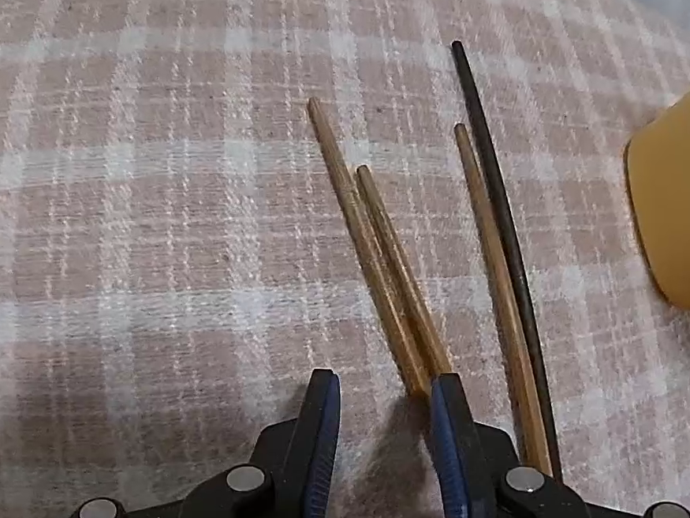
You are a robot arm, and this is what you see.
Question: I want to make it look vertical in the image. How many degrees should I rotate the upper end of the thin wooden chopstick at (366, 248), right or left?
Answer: Turn it right by 20 degrees

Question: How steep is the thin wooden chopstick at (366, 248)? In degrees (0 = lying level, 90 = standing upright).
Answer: 2 degrees

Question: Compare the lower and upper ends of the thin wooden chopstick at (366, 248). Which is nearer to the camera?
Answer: The lower end

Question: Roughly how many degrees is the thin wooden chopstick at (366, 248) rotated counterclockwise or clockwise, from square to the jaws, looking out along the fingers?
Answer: Counterclockwise by 22 degrees

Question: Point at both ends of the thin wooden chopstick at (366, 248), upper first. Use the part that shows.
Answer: (311, 97) and (421, 398)

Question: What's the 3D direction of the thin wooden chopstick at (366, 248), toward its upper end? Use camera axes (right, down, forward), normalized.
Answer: [-0.33, -0.92, 0.21]

